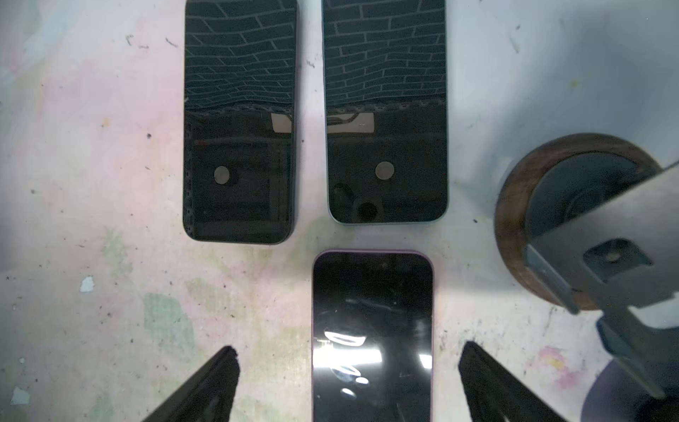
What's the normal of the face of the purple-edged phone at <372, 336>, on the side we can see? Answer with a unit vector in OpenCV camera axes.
(-0.11, 0.00, -0.99)
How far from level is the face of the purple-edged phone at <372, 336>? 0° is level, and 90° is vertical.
2°
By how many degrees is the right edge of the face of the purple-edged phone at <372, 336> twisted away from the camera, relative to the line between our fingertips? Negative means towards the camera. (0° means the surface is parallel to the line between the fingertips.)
-6
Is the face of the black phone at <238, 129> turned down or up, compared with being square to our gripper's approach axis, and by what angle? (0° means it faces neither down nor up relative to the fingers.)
25° up
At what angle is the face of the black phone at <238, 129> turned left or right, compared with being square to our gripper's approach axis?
8° left
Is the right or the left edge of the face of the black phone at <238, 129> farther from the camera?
The left edge
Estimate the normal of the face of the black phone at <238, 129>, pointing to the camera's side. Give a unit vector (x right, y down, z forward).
(-0.14, 0.00, -0.99)
